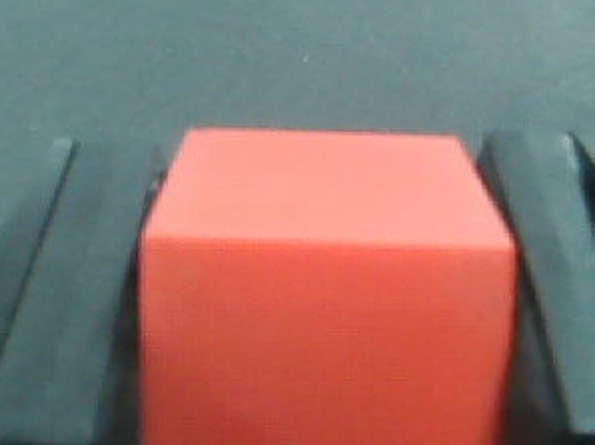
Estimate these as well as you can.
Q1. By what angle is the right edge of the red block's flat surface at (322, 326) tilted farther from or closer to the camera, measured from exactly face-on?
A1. Farther by 3°.

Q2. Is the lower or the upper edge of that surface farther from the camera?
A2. Lower.

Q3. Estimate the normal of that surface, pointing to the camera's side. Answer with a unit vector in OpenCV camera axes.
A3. [0.02, 0.45, -0.89]

